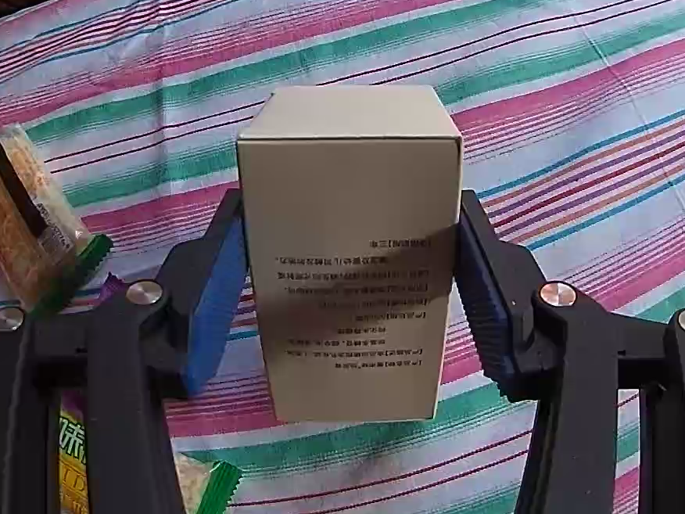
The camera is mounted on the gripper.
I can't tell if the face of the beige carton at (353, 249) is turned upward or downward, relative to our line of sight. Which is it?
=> downward
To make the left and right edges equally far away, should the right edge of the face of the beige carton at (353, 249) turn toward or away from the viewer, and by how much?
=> turn it 1 degree toward the viewer
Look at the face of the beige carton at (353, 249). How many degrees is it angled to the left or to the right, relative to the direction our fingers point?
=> 0 degrees
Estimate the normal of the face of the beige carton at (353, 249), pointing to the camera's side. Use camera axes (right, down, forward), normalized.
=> x=-0.01, y=0.49, z=-0.87
